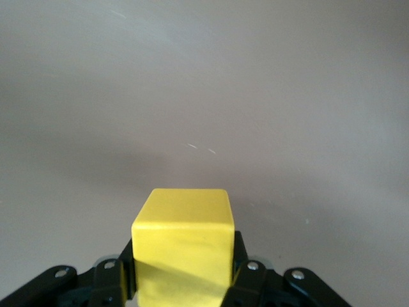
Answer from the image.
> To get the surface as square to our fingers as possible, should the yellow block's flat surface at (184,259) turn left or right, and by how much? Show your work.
Normal (right, down, forward): x=-0.02, y=0.21, z=-0.98
Fingers: x=0.00, y=-0.11, z=0.99
Result: turn it right by 2°
